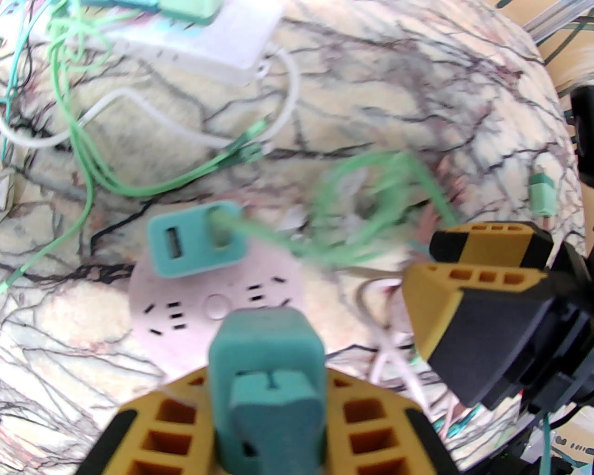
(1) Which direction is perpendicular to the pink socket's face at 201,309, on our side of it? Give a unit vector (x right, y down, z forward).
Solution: x=0.26, y=-0.06, z=-0.96
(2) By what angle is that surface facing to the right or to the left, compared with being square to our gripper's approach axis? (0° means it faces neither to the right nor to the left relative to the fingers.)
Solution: 9 deg right
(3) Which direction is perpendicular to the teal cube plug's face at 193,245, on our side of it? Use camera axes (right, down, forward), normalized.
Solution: x=0.27, y=-0.01, z=-0.96
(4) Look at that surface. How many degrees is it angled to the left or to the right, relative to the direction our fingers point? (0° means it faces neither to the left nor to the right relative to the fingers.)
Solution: 9 deg right
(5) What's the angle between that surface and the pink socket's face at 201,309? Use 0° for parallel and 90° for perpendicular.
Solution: 3 deg
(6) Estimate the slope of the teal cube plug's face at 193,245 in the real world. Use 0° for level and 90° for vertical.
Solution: 3 deg
